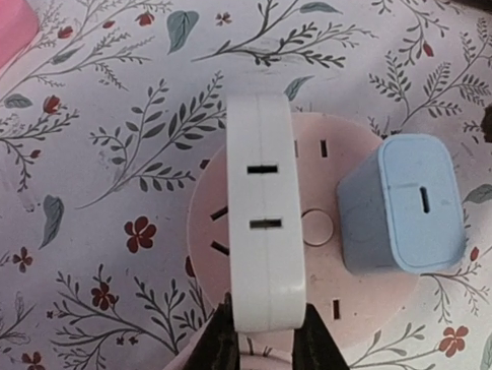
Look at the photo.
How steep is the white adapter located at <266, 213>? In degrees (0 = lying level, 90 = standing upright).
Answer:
1°.
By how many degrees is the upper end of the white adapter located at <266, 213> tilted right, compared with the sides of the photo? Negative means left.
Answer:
-2
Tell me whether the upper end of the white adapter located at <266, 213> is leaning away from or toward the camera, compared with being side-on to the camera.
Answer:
Away from the camera.
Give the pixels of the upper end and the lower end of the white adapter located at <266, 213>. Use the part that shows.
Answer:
<262, 95> and <271, 331>
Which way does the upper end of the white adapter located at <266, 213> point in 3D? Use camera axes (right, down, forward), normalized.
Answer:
(-0.02, -0.97, 0.26)
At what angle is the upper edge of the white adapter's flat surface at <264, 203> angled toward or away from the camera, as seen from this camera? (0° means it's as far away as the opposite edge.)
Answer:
Away from the camera by 12°.
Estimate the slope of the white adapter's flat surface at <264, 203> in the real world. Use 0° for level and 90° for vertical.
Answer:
2°.
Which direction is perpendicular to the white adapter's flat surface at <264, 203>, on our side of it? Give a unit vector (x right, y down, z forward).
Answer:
(-0.01, -0.27, -0.96)
